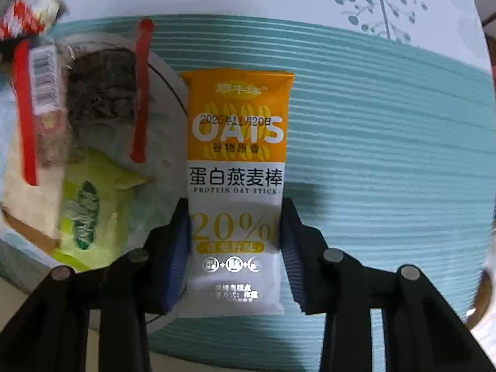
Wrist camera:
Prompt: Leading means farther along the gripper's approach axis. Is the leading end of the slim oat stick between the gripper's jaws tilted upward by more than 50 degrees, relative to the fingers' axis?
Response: yep

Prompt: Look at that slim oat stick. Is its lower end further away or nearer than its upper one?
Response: further away

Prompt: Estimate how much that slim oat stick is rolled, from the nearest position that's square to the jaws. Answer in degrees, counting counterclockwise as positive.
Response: -3

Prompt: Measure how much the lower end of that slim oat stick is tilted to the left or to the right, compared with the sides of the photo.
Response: 3 degrees left

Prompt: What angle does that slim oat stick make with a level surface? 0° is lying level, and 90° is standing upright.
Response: 1 degree

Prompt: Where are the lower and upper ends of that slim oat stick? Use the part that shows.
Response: (228, 321) and (242, 68)

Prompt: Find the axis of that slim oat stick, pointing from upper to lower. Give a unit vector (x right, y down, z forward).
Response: x=-0.05, y=0.99, z=0.11

